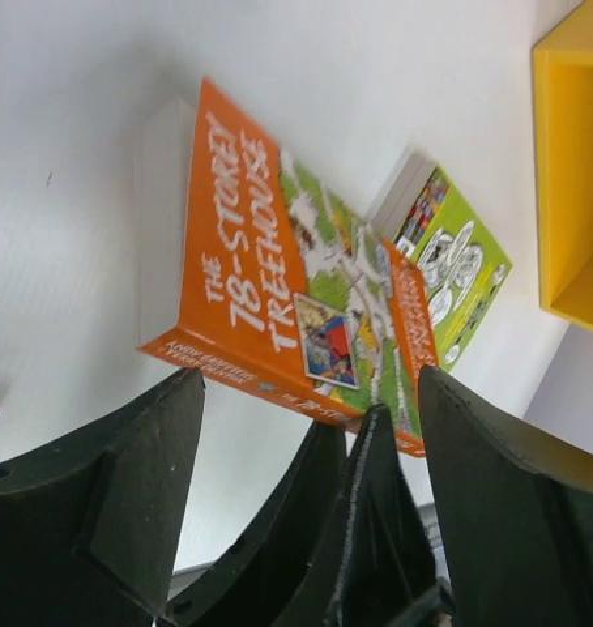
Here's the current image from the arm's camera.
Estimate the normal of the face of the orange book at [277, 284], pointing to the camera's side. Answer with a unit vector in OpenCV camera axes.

x=0.77, y=-0.35, z=-0.54

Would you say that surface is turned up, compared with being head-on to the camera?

yes

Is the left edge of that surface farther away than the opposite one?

no

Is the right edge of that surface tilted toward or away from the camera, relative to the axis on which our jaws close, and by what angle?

away by 52°

